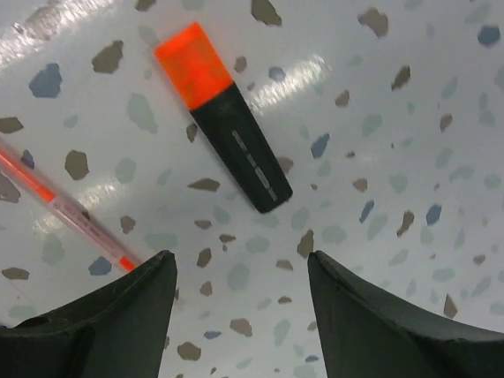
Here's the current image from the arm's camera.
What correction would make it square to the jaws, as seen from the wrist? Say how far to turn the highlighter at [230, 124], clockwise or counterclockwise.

turn it 30° clockwise

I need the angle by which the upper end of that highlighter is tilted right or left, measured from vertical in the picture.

30° left

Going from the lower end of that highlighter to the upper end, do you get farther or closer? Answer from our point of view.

closer

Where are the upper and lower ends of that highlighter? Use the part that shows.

[176, 33] and [277, 206]

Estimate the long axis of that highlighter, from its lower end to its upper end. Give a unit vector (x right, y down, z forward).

[-0.48, -0.78, -0.41]

